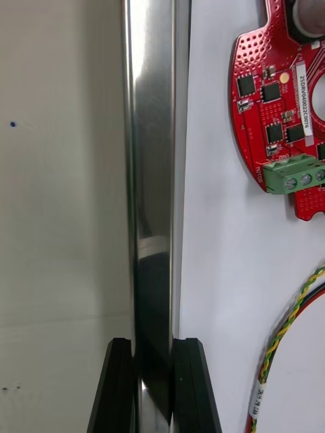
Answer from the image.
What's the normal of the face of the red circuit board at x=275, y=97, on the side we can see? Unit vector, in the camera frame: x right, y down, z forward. [0.19, 0.30, -0.94]
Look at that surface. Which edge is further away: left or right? Right
